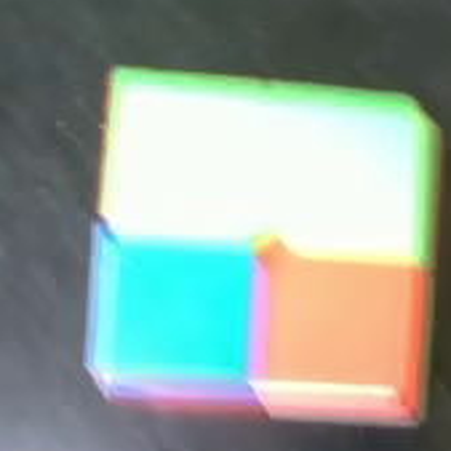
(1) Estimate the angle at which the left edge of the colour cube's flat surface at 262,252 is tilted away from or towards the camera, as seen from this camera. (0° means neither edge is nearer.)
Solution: 6° away
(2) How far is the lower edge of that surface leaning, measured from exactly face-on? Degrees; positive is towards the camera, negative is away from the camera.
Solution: 16
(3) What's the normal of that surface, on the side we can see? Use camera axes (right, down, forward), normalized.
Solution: [-0.13, -0.29, -0.95]
